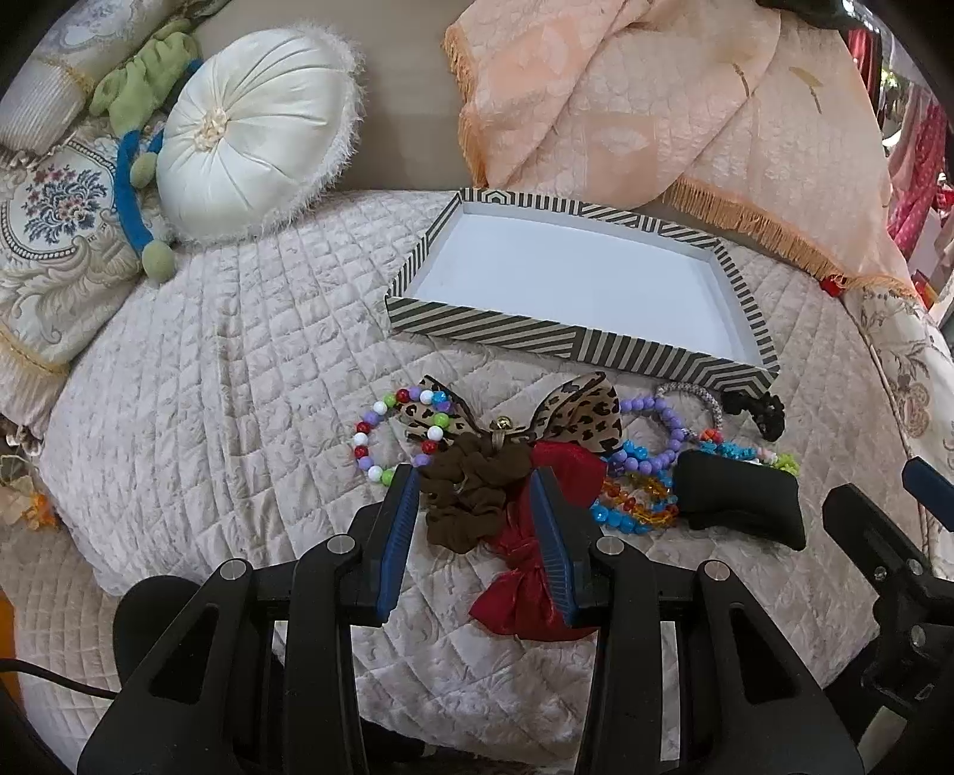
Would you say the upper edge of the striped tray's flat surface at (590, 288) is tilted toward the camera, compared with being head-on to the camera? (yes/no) no
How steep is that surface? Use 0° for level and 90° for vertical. 1°
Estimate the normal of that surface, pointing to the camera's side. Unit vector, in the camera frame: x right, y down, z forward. x=0.00, y=-0.60, z=-0.80
